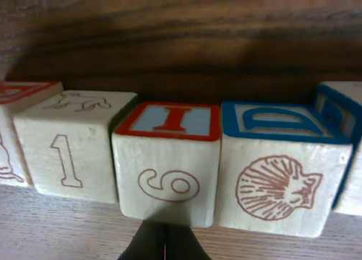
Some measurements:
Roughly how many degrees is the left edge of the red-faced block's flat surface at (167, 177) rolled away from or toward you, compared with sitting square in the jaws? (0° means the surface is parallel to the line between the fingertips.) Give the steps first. Normal (right, down, forward): (-0.14, 0.42, -0.90)
Line between the fingertips: (1.00, 0.01, 0.07)
Result: away from me by 11 deg
